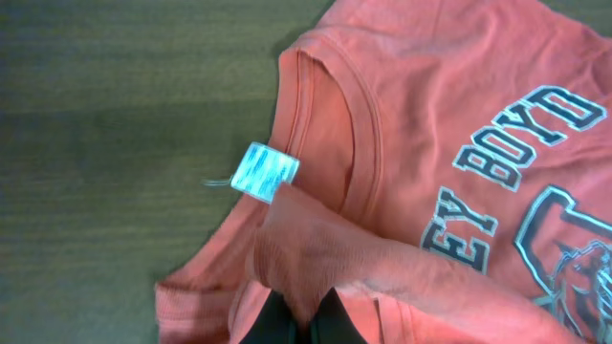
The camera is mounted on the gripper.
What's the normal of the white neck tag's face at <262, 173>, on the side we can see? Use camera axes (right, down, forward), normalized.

x=-0.03, y=-0.18, z=-0.98

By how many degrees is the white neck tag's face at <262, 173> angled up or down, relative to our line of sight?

up by 10 deg

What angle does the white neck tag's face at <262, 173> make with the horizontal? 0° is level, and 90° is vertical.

4 deg

